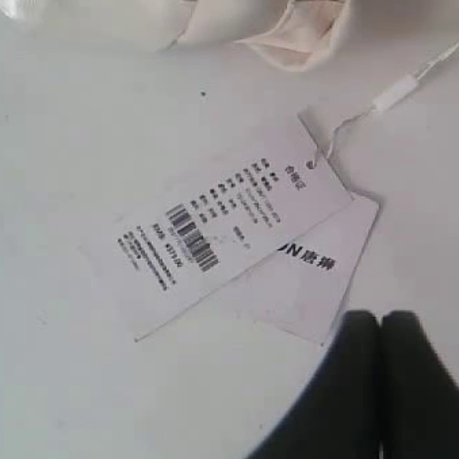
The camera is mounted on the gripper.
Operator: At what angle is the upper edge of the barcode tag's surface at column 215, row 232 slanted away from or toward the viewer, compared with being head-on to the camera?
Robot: Away from the viewer by 9°
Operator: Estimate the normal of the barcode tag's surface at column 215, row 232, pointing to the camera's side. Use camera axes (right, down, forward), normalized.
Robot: [-0.10, -0.16, -0.98]
